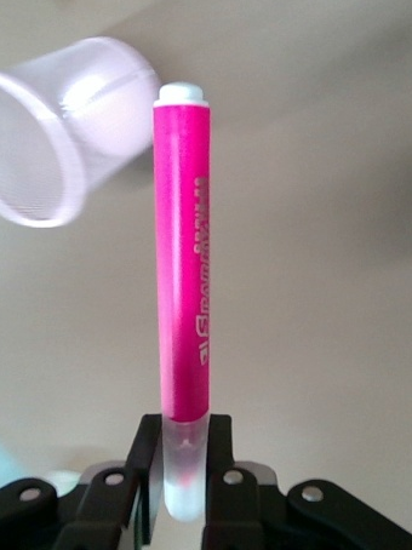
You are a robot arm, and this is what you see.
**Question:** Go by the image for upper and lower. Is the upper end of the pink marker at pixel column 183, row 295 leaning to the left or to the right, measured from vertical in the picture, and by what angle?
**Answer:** 1 deg to the left

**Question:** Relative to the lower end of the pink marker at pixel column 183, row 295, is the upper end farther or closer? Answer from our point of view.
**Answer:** closer

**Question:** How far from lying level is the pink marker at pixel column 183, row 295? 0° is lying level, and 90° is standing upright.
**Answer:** 19 deg

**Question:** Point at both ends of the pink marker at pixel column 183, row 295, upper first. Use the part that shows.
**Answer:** column 180, row 83 and column 185, row 520

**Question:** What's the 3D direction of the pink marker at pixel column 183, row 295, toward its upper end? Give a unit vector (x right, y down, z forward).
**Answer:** [0.00, -0.95, -0.32]

